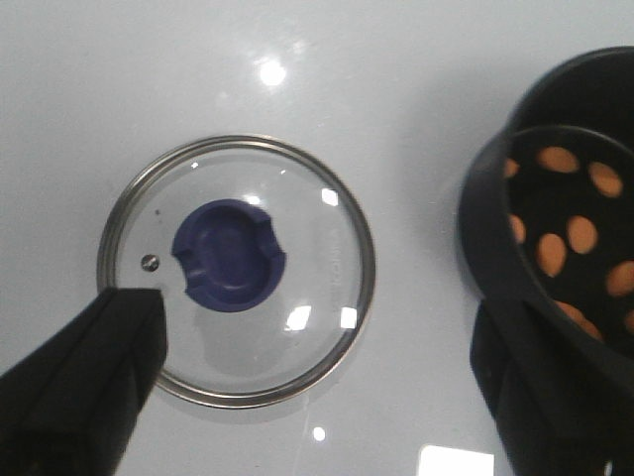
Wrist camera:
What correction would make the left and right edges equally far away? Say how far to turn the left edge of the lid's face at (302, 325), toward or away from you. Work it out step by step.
Normal (right, down, forward): [0.05, -0.16, -0.99]
Result: turn it 1 deg away from me
